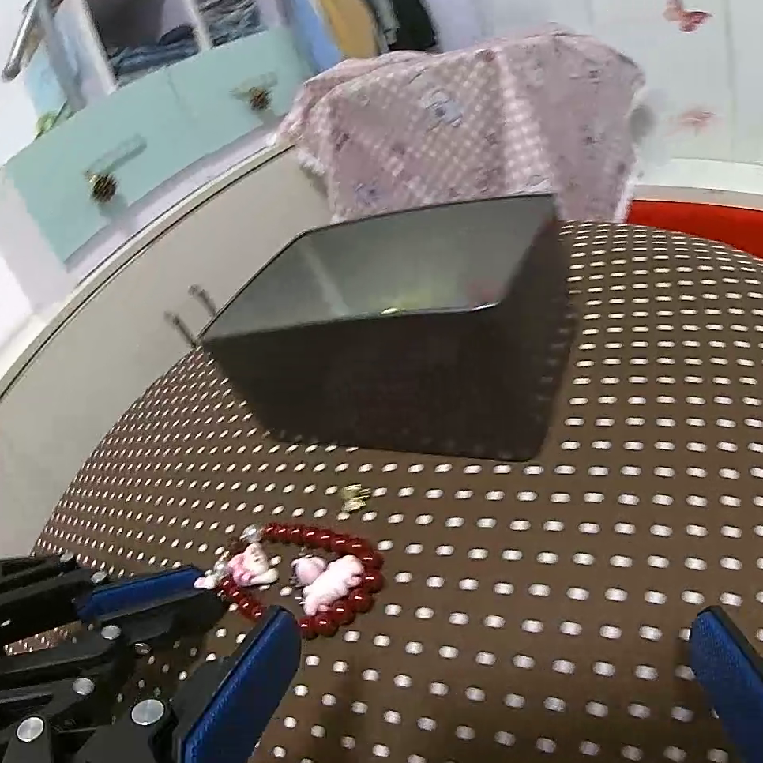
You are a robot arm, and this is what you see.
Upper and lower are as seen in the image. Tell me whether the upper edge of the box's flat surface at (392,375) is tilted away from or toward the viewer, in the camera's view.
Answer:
toward
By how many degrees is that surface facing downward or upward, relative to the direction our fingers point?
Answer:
40 degrees down
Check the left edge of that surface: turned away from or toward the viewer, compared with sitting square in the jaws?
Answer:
away
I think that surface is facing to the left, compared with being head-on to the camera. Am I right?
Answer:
yes
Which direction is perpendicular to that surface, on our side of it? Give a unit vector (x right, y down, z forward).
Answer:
(-0.42, 0.67, -0.61)
